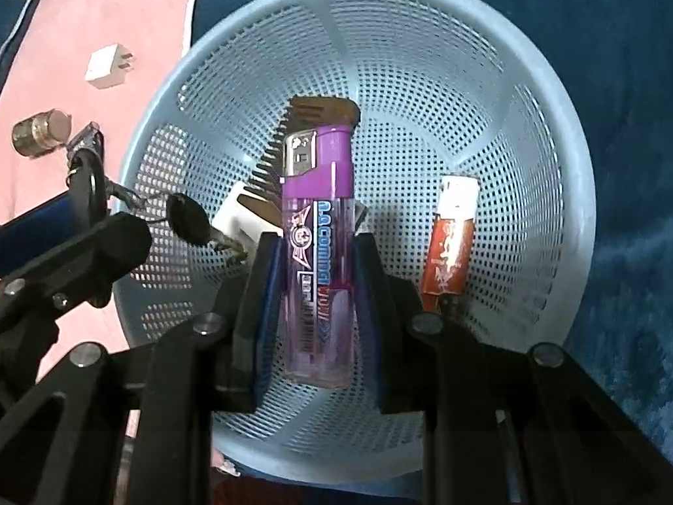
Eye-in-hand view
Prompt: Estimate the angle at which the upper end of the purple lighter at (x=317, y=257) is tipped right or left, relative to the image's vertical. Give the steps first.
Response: Ends: upper (x=319, y=125); lower (x=315, y=387)
Result: 1 degree right.

